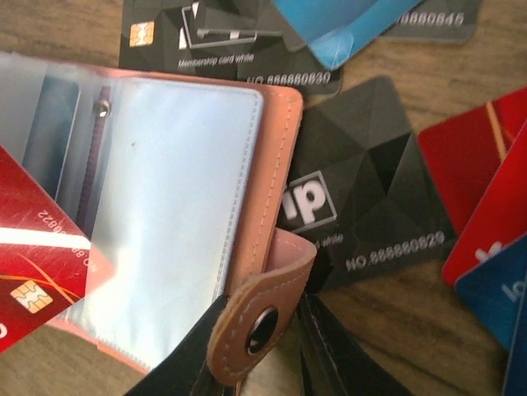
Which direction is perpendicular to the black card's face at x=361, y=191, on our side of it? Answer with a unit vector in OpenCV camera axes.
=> (-0.33, -0.03, -0.94)
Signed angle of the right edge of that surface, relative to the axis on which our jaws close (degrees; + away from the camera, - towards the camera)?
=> -19
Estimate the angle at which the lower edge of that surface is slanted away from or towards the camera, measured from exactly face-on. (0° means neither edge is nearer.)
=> Towards the camera by 3°.
